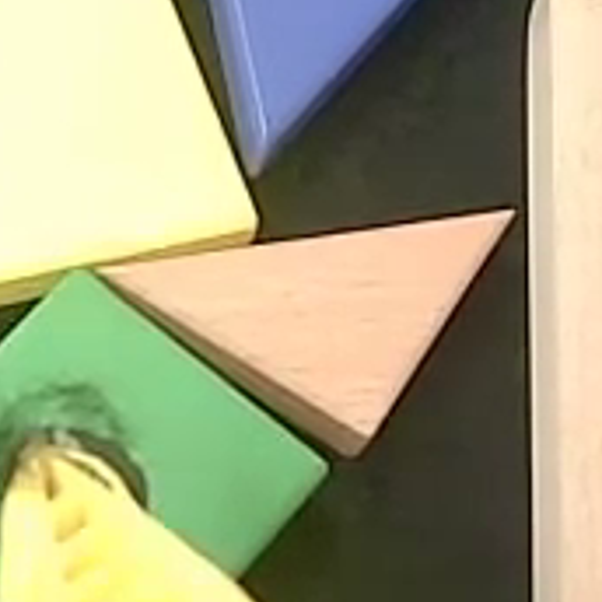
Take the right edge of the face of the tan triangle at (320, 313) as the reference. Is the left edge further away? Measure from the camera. no
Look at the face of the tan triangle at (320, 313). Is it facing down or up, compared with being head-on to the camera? up
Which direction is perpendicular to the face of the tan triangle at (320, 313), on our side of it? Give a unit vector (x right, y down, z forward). (0.31, -0.42, -0.85)
